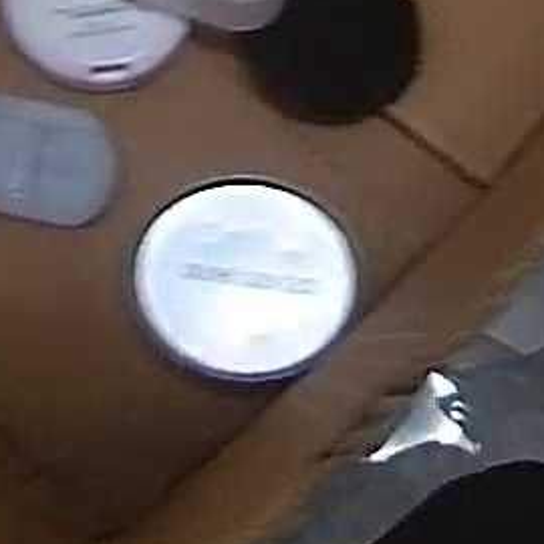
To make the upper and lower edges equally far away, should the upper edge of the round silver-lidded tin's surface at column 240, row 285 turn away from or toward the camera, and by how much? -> Turn it toward the camera by 4°
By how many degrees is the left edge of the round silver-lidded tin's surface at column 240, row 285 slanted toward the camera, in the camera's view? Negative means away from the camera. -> -2
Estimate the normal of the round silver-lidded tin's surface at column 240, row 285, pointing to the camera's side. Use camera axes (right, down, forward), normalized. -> (-0.02, -0.08, -1.00)
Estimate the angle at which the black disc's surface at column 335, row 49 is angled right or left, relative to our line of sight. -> Right by 4°
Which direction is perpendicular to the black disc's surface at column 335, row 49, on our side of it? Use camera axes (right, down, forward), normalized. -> (0.02, 0.05, -1.00)
